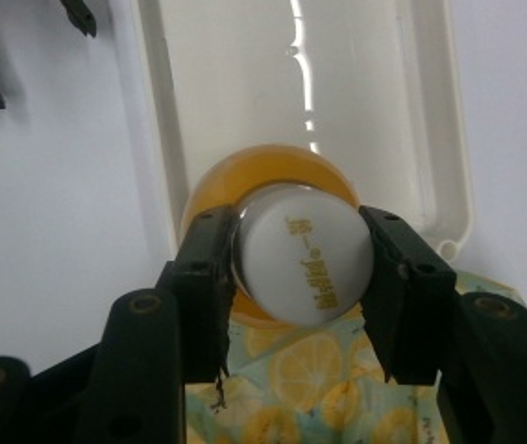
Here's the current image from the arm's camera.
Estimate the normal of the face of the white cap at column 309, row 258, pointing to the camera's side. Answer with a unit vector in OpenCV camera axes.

[0.09, 0.03, -1.00]

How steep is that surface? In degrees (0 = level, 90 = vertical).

5 deg

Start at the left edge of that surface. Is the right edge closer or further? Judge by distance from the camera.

further

